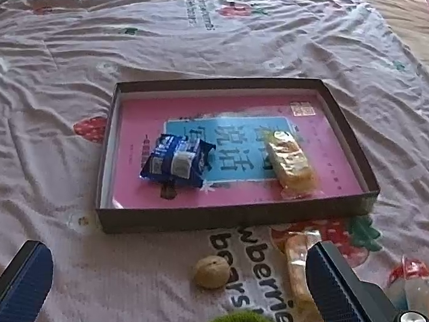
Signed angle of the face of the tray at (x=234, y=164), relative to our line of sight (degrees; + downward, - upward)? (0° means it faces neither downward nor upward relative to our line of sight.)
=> -45
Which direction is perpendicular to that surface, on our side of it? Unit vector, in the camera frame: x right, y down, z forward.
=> [0.04, -0.71, -0.70]
